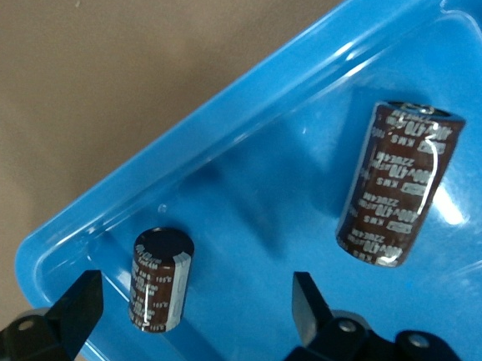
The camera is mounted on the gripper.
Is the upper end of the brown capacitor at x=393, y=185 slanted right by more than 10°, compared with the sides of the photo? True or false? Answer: True
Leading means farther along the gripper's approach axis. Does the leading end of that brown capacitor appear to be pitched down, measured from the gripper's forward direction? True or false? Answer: True
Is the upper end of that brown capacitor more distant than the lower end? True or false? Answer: False
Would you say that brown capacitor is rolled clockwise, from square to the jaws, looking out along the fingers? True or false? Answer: True
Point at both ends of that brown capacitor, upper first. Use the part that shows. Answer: x=424, y=104 and x=364, y=261
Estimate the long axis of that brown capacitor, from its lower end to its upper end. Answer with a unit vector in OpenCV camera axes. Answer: [0.15, -0.89, -0.43]
